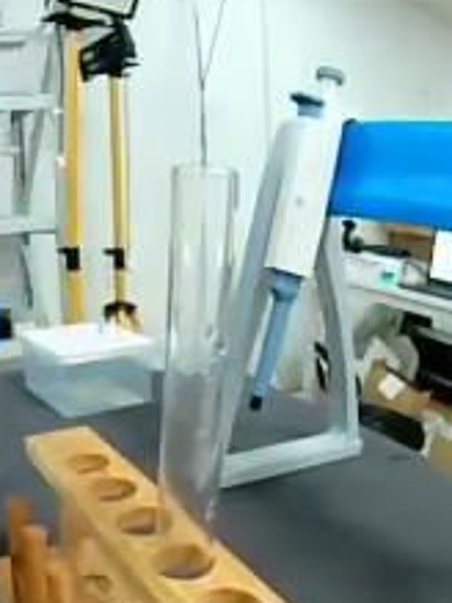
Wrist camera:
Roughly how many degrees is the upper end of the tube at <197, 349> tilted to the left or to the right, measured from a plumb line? 2° right
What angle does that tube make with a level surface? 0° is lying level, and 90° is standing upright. 87°
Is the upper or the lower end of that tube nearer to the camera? upper
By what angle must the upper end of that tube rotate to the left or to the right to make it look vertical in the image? turn it 3° left
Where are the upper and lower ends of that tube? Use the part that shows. <203, 165> and <185, 533>
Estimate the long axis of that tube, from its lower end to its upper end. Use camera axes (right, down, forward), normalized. (0.06, -0.99, -0.11)
